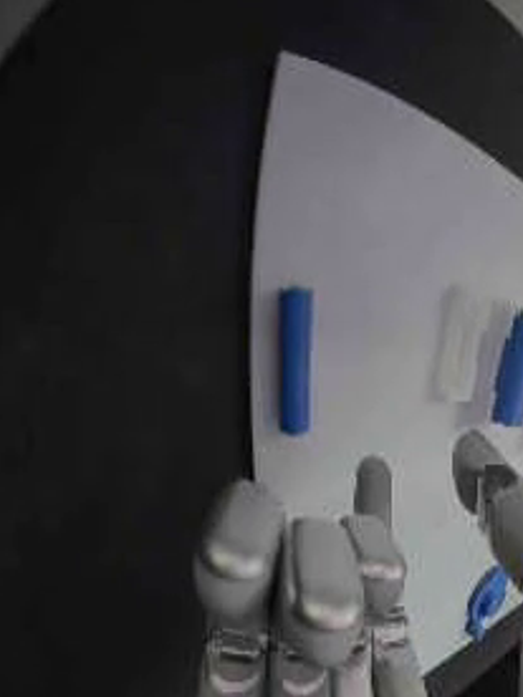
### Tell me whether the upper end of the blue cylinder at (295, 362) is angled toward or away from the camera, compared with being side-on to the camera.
toward

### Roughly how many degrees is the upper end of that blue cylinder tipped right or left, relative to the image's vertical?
1 degree right

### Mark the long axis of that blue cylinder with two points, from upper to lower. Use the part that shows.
(297, 289) and (296, 433)

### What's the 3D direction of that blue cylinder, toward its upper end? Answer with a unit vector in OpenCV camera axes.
(-0.04, -0.98, -0.18)

